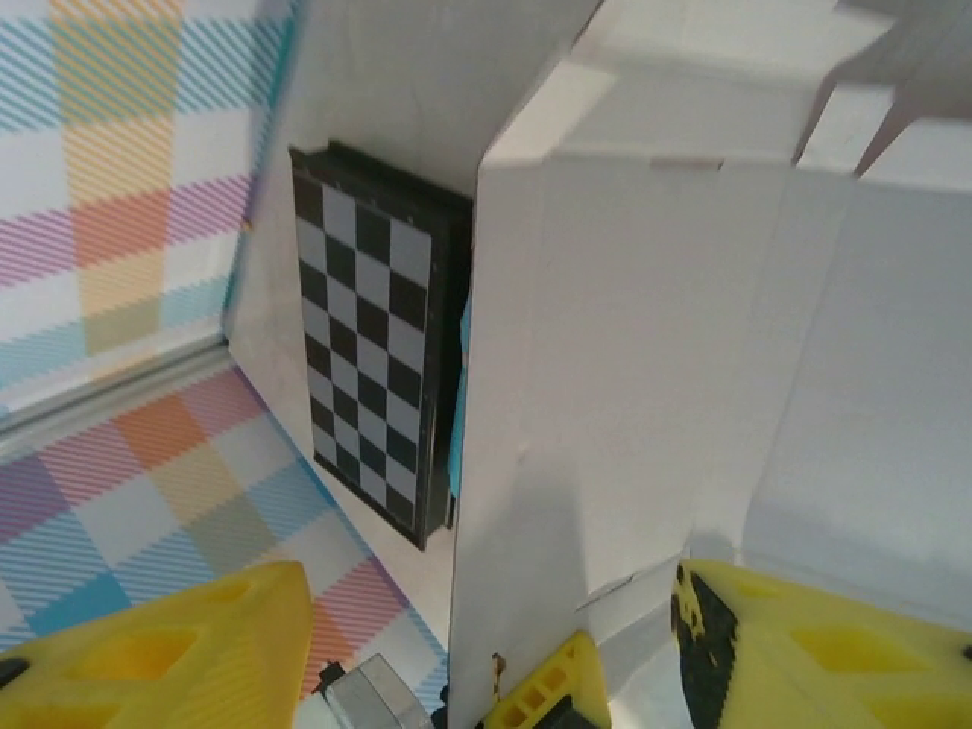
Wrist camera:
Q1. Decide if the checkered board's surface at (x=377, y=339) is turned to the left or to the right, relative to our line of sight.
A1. to the left

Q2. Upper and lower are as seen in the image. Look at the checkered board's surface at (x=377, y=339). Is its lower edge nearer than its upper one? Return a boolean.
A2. false

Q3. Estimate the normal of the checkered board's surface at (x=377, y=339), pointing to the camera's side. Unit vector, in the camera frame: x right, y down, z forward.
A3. x=-0.64, y=0.39, z=-0.66

